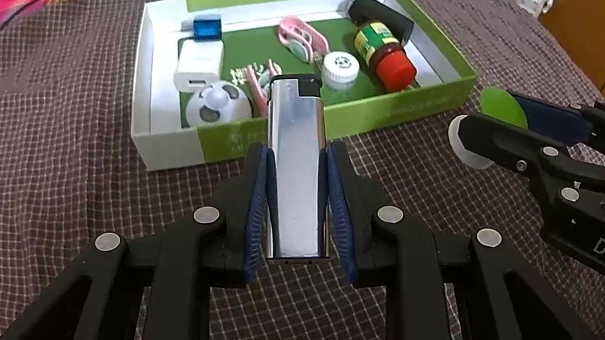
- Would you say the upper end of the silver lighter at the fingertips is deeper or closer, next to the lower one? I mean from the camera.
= deeper
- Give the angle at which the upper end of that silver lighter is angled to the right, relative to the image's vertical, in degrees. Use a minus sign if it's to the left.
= -2
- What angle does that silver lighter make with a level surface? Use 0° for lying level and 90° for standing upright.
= 11 degrees
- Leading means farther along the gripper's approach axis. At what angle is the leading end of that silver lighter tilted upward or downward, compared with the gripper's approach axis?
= 39 degrees up
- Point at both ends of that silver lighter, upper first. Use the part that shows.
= [294, 74] and [299, 262]
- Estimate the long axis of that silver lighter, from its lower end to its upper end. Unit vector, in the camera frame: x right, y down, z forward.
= (-0.03, -0.95, 0.30)
